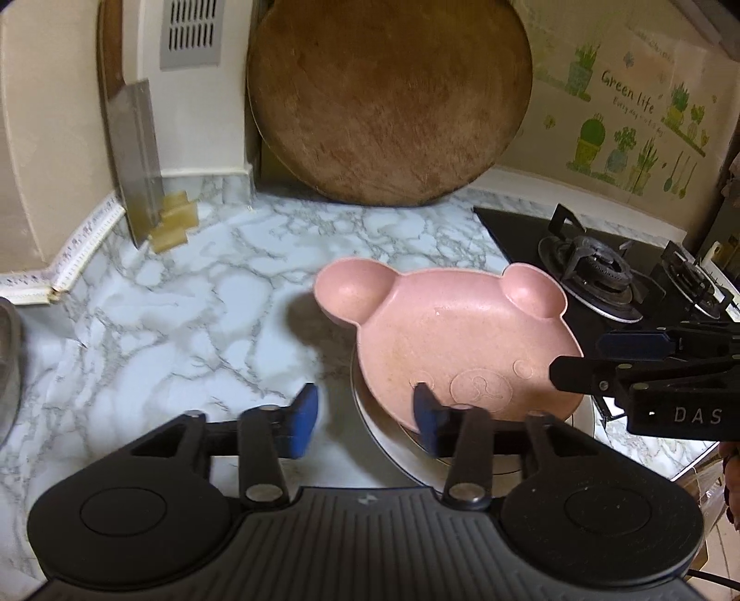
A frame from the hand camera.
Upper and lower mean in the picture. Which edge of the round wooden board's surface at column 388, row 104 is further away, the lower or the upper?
lower

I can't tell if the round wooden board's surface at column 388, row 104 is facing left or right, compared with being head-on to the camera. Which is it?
right

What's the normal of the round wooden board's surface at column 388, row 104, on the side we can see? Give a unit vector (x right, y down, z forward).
(0.20, 0.71, -0.68)

